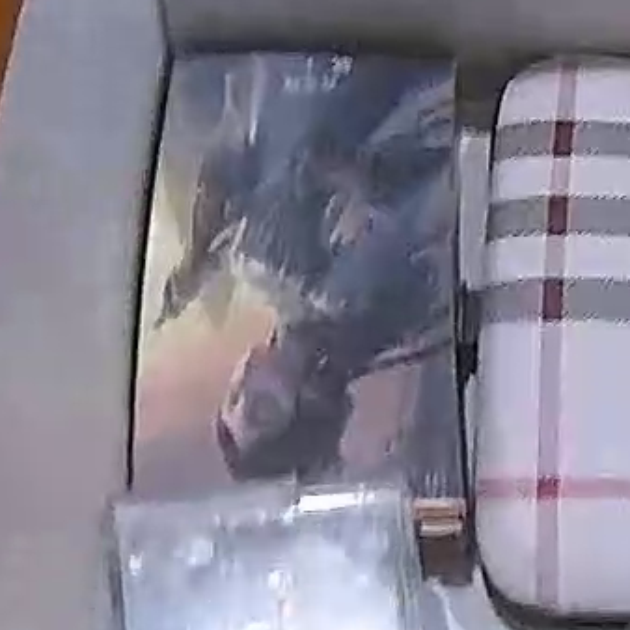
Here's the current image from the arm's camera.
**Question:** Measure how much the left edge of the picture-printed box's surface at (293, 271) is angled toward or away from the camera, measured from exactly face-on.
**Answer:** Away from the camera by 4 deg

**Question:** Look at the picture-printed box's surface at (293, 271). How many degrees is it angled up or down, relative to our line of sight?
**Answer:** Up by 29 deg

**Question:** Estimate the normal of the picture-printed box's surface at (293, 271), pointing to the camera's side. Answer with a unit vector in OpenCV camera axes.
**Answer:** [-0.06, -0.45, -0.89]

